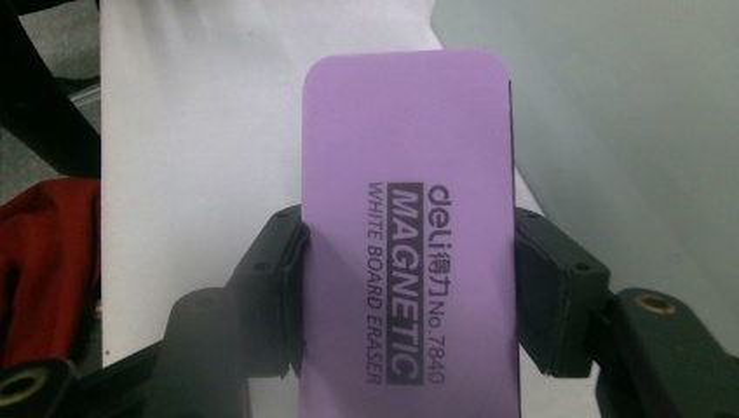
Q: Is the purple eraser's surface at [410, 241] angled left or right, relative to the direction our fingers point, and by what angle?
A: 8° left
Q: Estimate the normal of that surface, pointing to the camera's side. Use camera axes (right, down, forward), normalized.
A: x=-0.12, y=-0.08, z=-0.99
